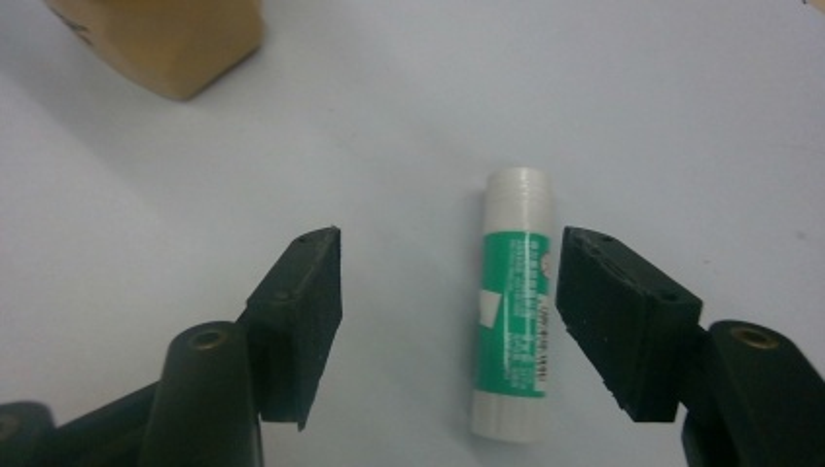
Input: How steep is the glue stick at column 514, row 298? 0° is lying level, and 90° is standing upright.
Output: 0 deg
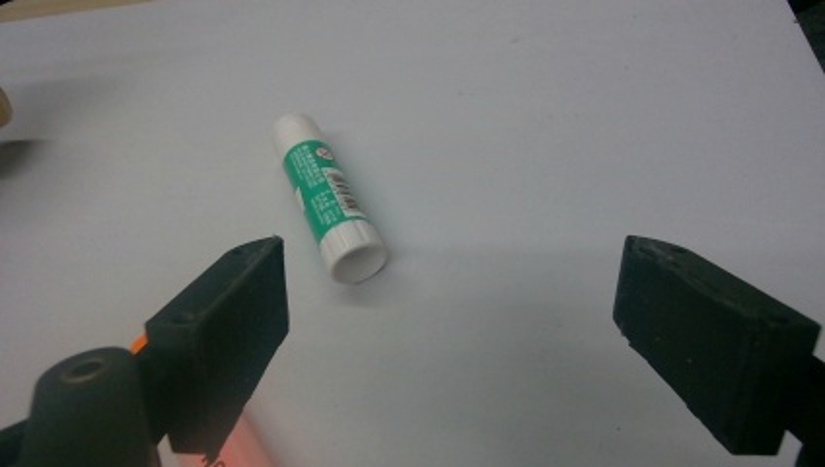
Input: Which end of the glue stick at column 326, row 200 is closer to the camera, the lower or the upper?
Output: The lower end
